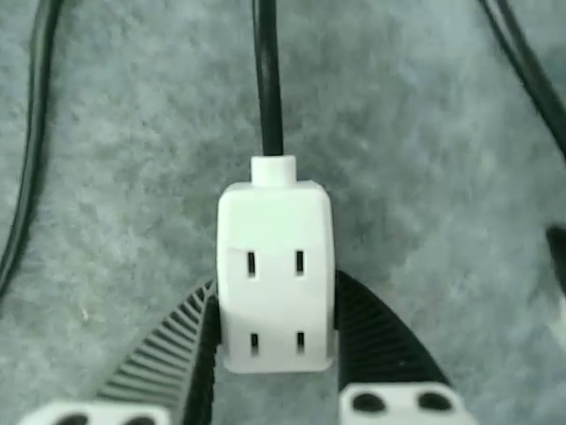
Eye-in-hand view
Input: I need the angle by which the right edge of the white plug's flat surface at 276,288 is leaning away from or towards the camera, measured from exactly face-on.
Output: towards by 4 degrees
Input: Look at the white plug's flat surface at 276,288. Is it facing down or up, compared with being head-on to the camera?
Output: down
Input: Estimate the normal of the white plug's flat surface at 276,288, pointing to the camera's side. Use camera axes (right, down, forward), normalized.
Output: x=-0.05, y=0.19, z=-0.98
